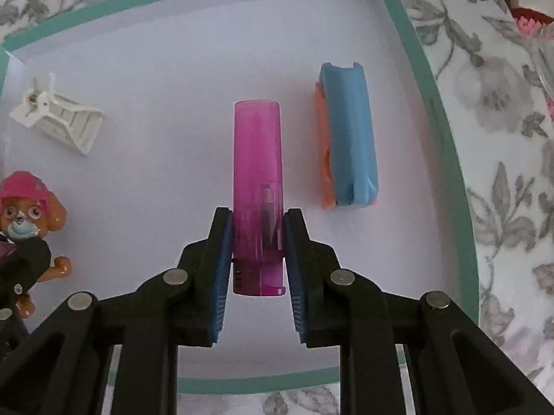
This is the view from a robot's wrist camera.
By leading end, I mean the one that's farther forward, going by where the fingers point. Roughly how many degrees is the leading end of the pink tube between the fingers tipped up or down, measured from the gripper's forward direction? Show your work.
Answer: Ends: upper column 258, row 100; lower column 256, row 296
Axis, lower to upper (right, down, forward): [-0.01, -0.98, 0.18]
Fingers: [-0.07, -0.47, 0.88]
Result: up by 52 deg
